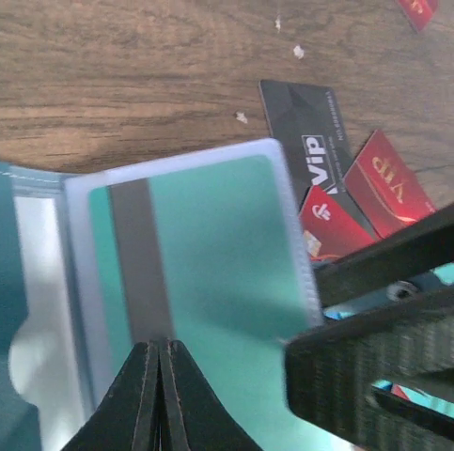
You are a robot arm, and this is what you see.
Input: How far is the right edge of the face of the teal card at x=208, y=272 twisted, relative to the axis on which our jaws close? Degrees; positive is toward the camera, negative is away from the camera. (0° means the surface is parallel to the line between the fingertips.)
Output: 3
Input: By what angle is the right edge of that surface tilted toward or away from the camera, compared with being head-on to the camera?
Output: Away by 4°
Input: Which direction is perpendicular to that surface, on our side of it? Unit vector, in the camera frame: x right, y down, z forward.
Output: x=0.12, y=-0.19, z=-0.98
